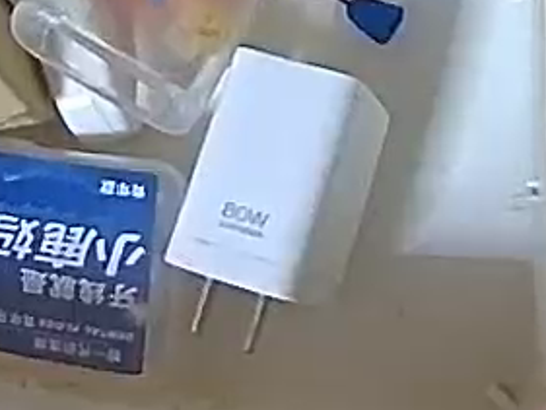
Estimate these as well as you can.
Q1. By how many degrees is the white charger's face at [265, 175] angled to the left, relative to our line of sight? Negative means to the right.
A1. 11

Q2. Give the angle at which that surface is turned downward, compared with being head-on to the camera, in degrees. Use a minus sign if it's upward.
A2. -7

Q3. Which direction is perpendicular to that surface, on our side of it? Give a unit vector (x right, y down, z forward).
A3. [-0.19, -0.10, -0.98]

